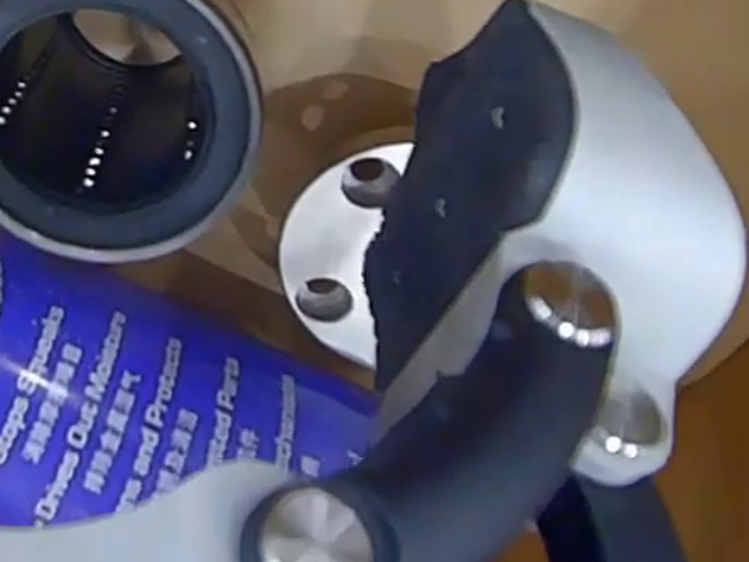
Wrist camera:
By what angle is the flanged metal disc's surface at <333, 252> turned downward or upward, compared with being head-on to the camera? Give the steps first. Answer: Normal (right, down, forward): (0.02, 0.52, -0.85)
Result: downward by 30°
